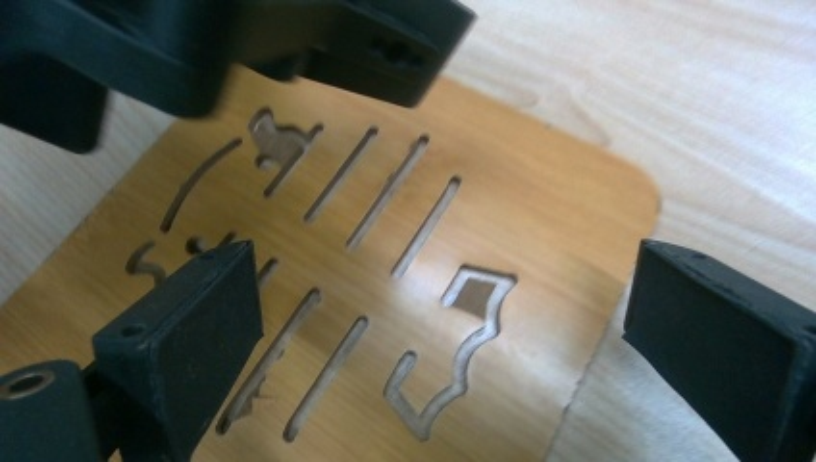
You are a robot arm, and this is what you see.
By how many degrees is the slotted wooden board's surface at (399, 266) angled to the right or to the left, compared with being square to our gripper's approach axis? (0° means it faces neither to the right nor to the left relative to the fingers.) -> 4 degrees left.
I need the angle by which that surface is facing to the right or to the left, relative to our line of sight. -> 4 degrees left.
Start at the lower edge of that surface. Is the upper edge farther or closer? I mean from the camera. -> Farther.
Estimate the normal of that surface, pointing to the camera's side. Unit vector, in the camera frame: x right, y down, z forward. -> x=-0.04, y=-0.33, z=-0.94
